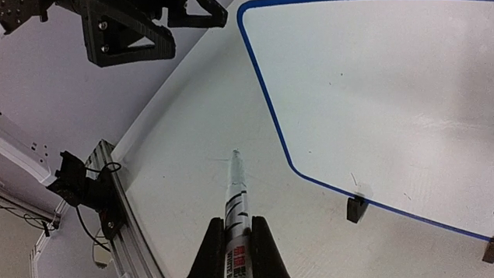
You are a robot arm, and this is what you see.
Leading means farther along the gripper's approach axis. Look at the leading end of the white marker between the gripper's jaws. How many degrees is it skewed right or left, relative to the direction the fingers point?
0 deg.
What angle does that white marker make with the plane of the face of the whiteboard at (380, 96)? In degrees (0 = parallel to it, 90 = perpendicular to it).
41 deg.
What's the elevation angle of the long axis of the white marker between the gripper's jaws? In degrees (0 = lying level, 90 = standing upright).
24 deg.
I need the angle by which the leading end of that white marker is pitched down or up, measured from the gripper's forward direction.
8 deg down.
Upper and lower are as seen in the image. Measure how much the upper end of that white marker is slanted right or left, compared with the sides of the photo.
0 deg.
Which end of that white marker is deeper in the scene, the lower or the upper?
Upper.
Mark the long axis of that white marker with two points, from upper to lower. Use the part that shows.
(237, 150) and (238, 277)
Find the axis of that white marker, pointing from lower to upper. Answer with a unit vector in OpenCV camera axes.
[-0.04, -0.48, 0.88]
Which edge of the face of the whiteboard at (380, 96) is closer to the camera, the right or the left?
Right.
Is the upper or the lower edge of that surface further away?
Lower.
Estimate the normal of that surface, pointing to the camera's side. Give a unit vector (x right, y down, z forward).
[-0.64, 0.65, -0.41]
